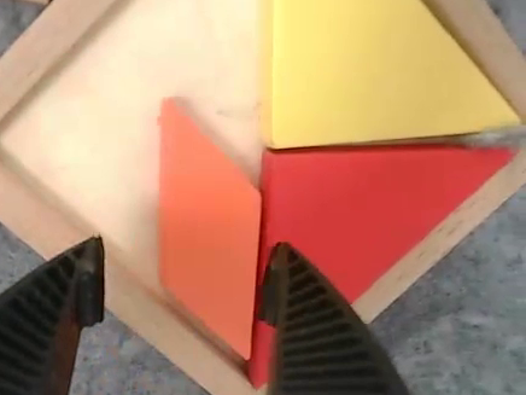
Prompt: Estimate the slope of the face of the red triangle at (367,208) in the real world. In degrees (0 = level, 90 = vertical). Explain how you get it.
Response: Normal (right, down, forward): x=0.32, y=0.33, z=-0.89
Up: x=0.31, y=0.31, z=-0.90
Result: 1 degree

